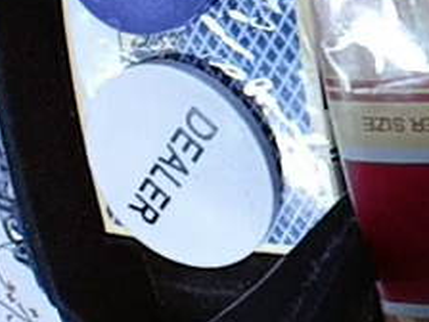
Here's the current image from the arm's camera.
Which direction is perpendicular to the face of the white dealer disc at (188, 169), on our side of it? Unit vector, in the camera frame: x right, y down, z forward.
[-0.46, 0.37, -0.81]
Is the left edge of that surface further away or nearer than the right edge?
further away
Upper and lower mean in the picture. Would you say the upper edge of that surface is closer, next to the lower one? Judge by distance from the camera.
yes
